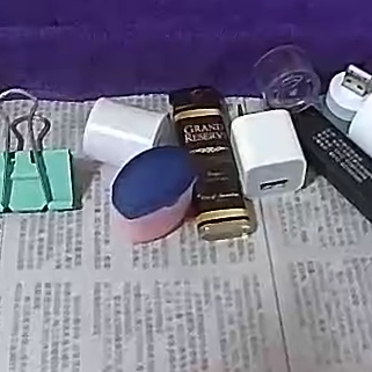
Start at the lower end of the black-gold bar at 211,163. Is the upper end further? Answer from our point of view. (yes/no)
yes
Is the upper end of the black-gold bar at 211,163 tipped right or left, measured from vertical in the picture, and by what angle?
14 degrees left
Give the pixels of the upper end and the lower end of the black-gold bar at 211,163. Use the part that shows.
192,86 and 230,241
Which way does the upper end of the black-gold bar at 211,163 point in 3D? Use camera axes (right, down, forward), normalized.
[-0.18, -0.83, 0.54]
